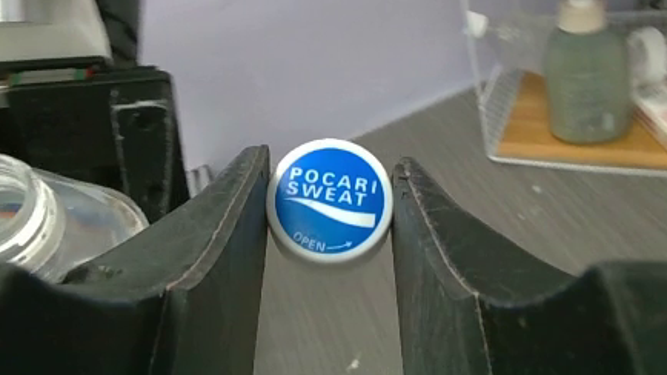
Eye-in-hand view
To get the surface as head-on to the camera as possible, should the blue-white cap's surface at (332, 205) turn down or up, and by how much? turn it down by 14 deg
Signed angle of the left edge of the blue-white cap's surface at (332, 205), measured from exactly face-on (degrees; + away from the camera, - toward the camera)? -1
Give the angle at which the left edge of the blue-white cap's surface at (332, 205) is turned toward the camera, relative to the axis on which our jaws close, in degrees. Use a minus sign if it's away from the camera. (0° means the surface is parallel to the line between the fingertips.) 1
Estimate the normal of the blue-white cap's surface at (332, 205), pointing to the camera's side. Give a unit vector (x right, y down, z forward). (0.01, -0.27, -0.96)
